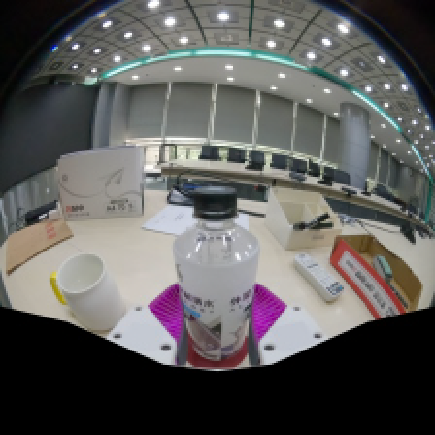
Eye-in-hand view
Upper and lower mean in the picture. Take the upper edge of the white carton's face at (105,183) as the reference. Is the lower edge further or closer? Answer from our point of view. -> Further
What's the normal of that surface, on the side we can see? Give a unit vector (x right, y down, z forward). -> x=0.36, y=0.41, z=-0.84
